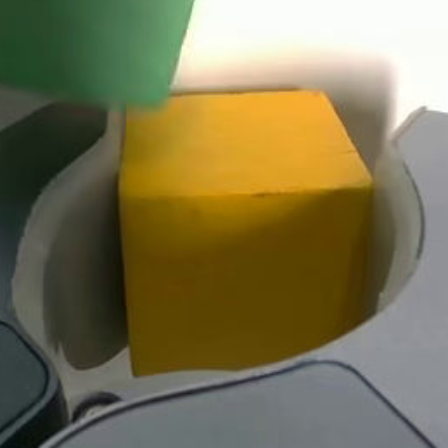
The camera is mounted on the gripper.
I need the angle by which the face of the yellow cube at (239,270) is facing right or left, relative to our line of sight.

7° right

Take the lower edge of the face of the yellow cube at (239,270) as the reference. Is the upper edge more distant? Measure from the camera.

no

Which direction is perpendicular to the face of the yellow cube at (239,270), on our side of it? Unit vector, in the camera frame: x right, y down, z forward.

(0.08, 0.49, -0.87)

